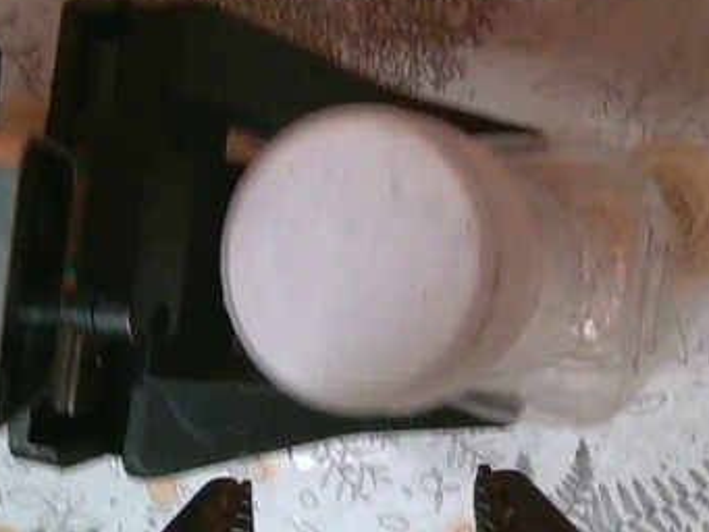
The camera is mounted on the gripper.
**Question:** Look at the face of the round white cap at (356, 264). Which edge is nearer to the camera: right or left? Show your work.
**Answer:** Normal (right, down, forward): [-0.39, -0.03, -0.92]
Result: Right.

